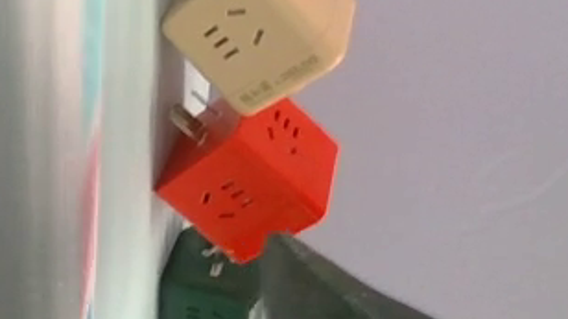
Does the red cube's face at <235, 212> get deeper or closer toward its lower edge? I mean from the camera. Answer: Deeper.
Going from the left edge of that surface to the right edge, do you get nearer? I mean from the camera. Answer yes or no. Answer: Yes.
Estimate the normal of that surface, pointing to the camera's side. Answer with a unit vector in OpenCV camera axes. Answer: (-0.09, 0.53, -0.84)
